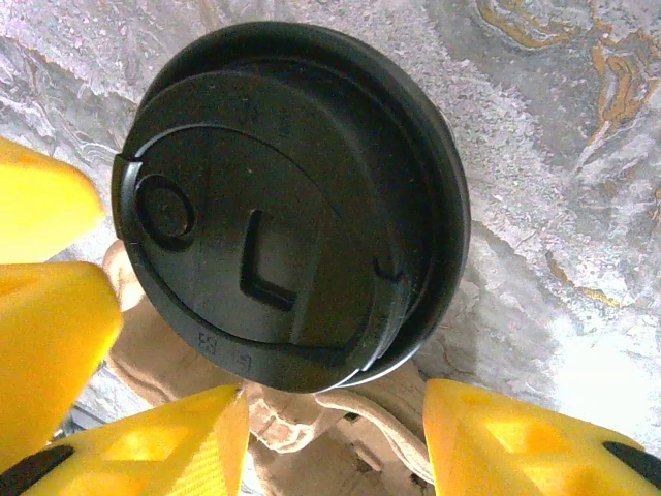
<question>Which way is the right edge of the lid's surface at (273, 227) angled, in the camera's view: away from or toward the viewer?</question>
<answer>Toward.</answer>
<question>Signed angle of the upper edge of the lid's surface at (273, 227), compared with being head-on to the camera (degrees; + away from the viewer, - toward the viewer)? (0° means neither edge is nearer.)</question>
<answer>-23</answer>
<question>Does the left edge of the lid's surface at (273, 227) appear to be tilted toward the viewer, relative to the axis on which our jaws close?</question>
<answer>No.</answer>
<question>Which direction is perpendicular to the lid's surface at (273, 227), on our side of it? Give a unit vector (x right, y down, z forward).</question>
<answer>[-0.40, 0.37, -0.84]</answer>
